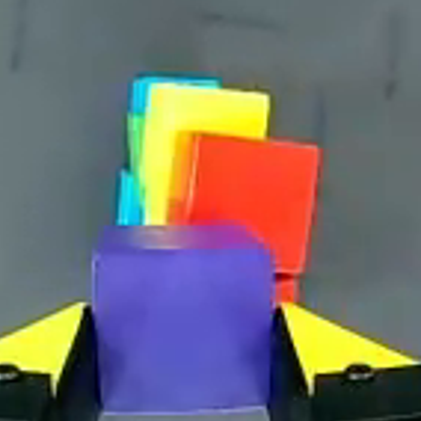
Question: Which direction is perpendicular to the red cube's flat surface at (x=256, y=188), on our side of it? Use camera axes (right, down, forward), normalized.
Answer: (0.14, 0.17, -0.98)

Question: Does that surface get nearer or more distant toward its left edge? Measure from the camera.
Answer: nearer

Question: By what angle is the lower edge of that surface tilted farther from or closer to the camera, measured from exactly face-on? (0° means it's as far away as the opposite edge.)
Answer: 8 deg farther from the camera

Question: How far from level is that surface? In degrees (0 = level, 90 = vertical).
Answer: 3 deg

